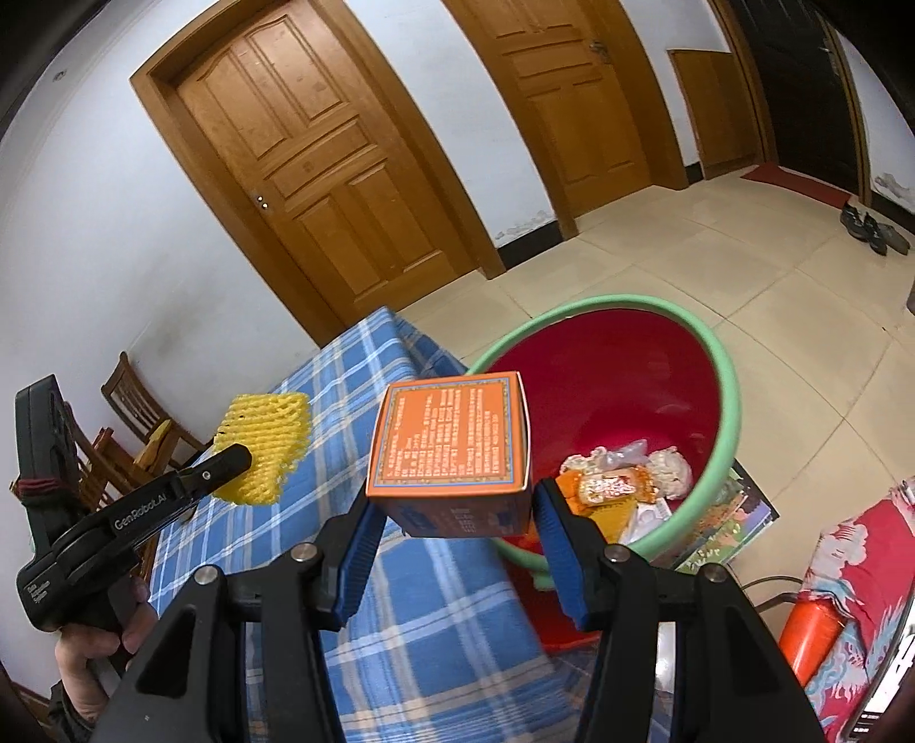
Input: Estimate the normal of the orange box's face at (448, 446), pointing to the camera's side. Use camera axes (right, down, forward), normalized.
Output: x=-0.20, y=-0.65, z=-0.74
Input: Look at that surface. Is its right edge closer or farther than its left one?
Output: Closer.
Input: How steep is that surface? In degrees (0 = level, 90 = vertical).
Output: 17°.
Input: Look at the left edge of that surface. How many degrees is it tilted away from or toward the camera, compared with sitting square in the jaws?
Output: 12° away.
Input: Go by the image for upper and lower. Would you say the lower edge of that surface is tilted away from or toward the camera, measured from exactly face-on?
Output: Toward.
